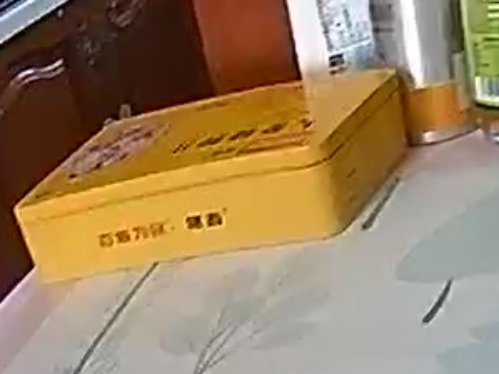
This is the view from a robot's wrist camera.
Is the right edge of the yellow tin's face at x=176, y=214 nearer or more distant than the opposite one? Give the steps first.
Normal (right, down, forward): (-0.43, 0.36, -0.83)
Result: Nearer
